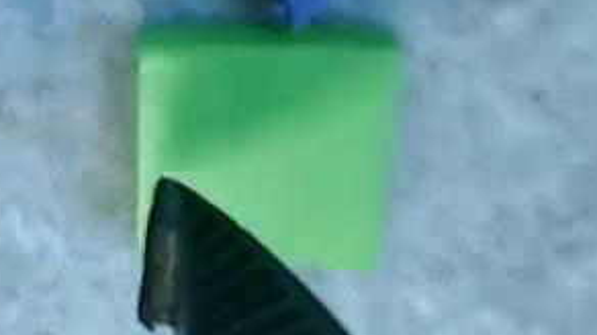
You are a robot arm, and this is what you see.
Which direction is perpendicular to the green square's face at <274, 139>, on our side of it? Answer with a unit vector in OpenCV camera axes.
(0.09, 0.46, -0.88)
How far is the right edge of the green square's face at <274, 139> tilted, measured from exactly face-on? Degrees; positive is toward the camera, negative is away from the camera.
-5
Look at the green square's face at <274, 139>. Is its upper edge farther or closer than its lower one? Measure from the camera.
Closer
